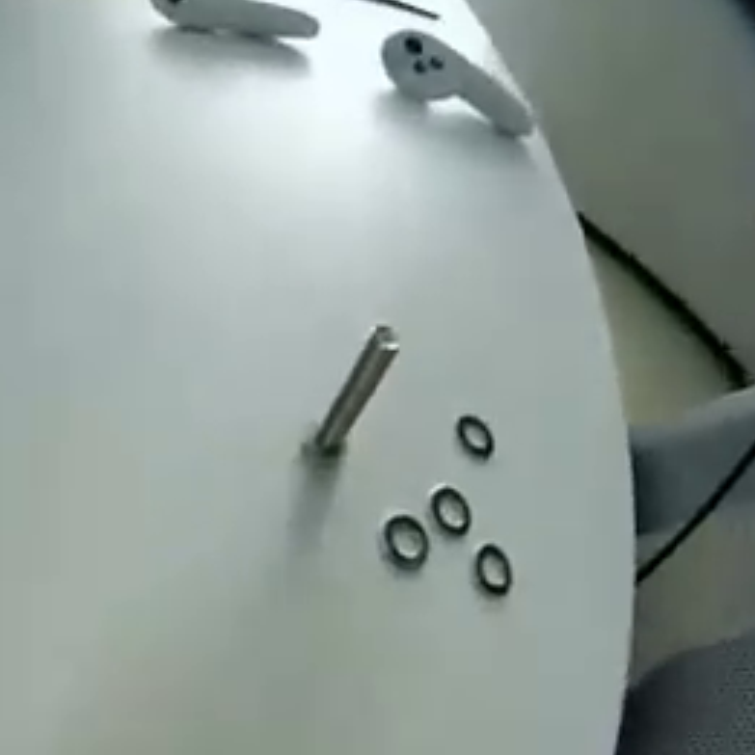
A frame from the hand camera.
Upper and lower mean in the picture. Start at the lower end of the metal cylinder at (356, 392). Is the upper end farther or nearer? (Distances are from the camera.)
Nearer.

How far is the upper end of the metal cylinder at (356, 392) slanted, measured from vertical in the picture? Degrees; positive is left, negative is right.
-30

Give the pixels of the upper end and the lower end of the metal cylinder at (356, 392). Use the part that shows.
(391, 330) and (319, 453)

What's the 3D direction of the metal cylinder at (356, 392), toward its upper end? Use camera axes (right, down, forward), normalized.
x=0.37, y=-0.55, z=-0.75

